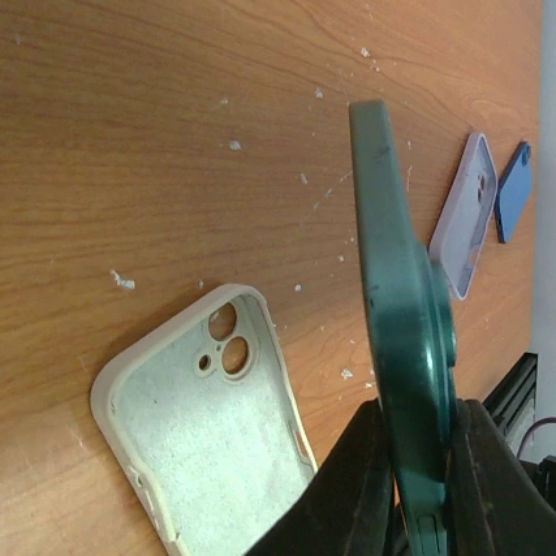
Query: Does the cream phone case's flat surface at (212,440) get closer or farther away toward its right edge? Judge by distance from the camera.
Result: farther away
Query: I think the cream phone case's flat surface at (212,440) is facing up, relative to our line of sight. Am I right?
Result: no
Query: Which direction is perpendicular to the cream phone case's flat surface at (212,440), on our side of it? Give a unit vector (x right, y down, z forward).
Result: [0.77, 0.09, -0.63]
